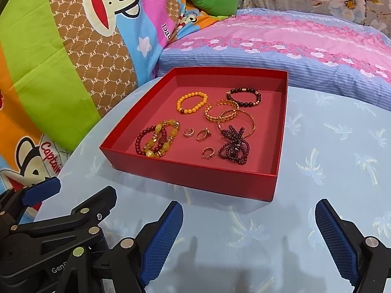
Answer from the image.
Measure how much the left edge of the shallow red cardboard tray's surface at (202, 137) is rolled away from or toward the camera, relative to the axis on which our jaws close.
Away by 1 deg

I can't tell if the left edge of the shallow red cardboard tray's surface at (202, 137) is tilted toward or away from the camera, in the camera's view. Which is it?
Away

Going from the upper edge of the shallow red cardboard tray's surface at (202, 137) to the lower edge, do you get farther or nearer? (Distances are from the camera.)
Nearer

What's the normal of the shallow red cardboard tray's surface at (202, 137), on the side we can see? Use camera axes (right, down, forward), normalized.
[-0.22, -0.68, -0.70]

